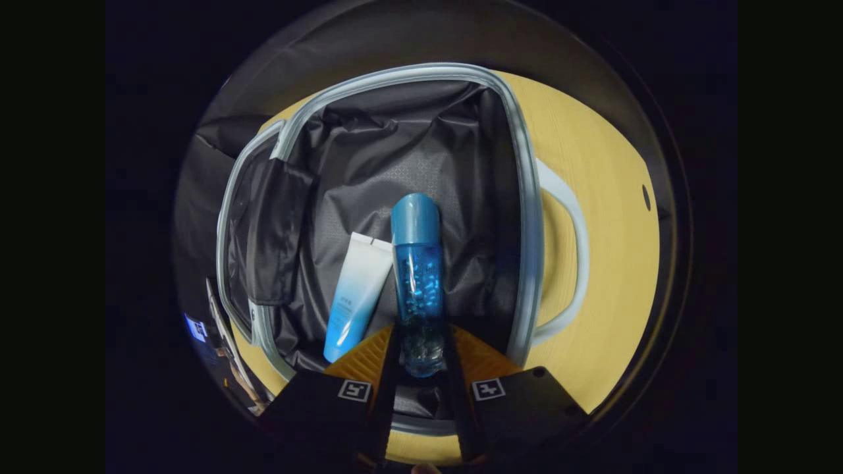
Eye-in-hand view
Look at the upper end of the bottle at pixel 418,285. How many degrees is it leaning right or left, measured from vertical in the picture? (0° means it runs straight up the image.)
5° left
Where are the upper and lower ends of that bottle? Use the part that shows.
411,193 and 426,377
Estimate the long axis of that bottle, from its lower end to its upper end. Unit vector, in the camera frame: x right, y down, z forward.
(-0.07, -0.99, 0.12)
